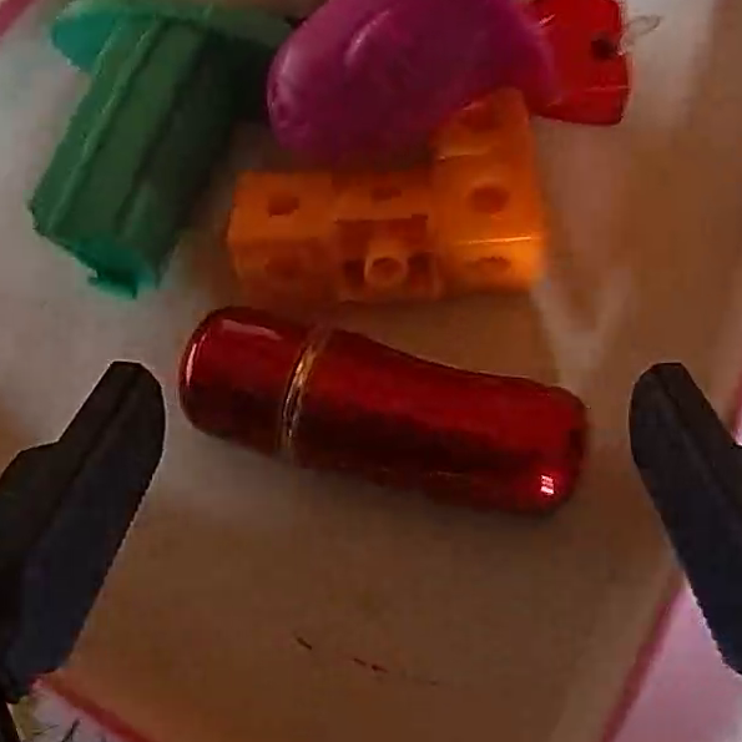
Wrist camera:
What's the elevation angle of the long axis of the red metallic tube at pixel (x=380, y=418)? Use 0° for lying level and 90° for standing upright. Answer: 3 deg.
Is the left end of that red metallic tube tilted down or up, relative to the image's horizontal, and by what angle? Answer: Up by 16 deg.
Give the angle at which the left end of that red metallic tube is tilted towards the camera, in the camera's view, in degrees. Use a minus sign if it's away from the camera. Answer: -7
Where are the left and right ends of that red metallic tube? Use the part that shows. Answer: (x=182, y=355) and (x=581, y=468)
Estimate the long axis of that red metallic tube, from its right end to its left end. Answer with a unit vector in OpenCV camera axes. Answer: [-0.95, -0.27, 0.15]
